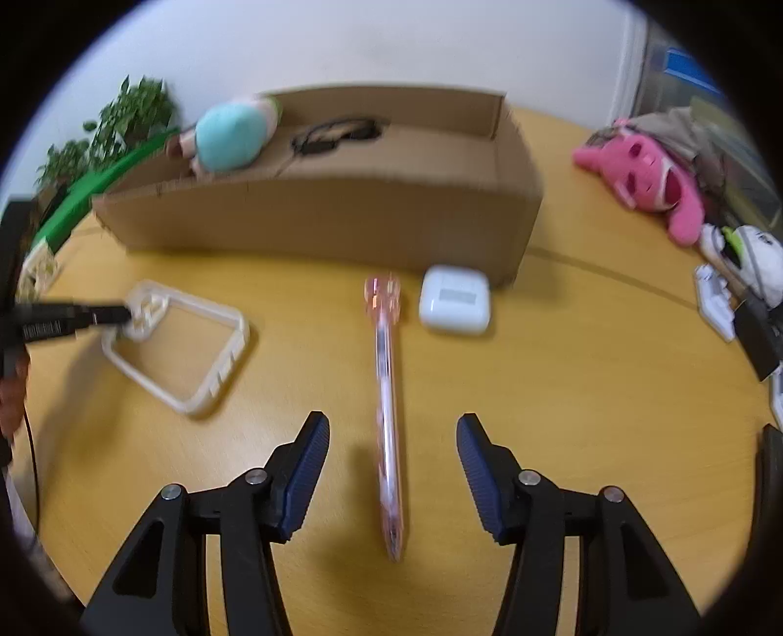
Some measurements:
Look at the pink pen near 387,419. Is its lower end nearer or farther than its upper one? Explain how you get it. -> Ends: lower 394,561; upper 382,275
Axis, upper to lower (right, down, forward): [0.04, 0.81, -0.59]
Result: nearer
